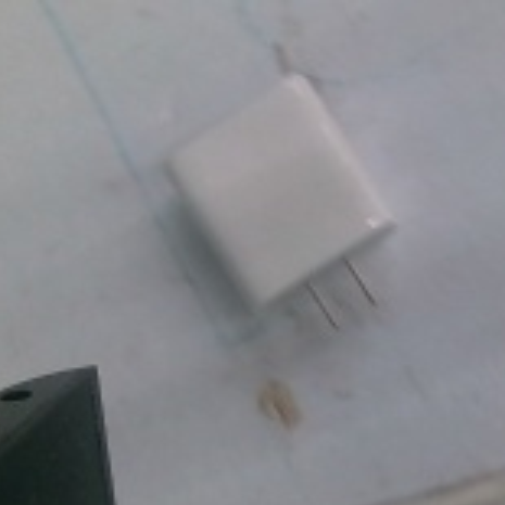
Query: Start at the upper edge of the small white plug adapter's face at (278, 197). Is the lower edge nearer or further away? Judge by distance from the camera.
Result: Nearer
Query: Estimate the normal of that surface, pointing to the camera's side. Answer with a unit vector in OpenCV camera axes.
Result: x=-0.19, y=-0.16, z=-0.97
